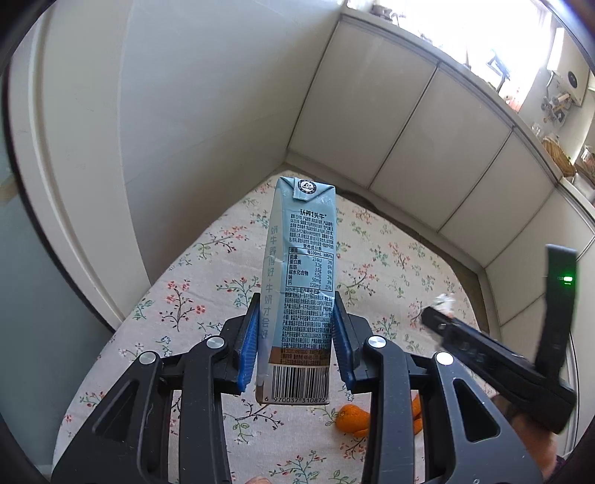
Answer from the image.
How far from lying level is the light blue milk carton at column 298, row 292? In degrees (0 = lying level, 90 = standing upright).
25 degrees
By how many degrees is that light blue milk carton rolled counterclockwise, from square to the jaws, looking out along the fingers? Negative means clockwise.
-4
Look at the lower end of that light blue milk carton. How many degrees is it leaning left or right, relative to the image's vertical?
left by 3 degrees
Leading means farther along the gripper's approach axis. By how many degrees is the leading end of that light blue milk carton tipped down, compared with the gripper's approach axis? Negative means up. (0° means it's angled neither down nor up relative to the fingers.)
-58
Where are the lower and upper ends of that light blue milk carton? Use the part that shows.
column 291, row 405 and column 304, row 177
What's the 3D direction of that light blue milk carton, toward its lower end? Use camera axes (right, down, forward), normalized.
x=-0.06, y=0.96, z=-0.29
